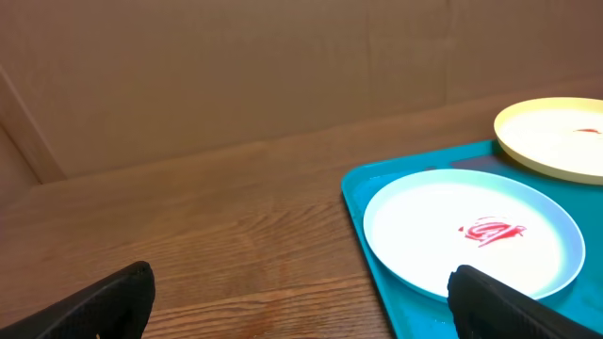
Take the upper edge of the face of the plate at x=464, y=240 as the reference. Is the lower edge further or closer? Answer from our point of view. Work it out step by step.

Normal (right, down, forward): [-0.19, -0.84, -0.51]
Result: Closer

